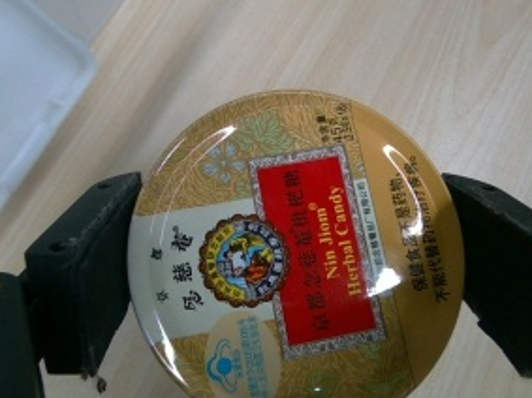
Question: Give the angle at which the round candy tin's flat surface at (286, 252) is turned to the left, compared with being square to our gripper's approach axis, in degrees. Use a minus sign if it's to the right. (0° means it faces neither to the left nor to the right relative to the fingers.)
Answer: -2

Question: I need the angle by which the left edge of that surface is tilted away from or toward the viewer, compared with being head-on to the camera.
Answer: Toward by 6°.

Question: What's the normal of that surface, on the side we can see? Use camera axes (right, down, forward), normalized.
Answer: (0.06, -0.05, -1.00)

